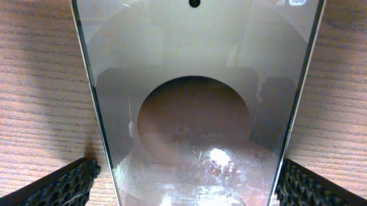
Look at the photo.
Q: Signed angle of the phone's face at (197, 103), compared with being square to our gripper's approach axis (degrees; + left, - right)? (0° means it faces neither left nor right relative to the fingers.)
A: 0
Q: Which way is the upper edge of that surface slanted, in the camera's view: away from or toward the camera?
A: Toward.
